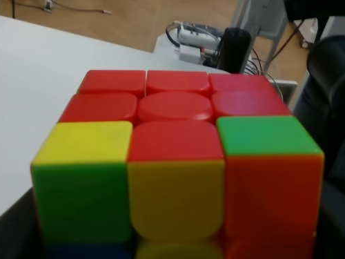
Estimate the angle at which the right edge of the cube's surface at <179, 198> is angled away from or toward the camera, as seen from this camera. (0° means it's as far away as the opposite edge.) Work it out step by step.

Normal (right, down, forward): [0.03, 0.45, -0.89]
Result: 3° away

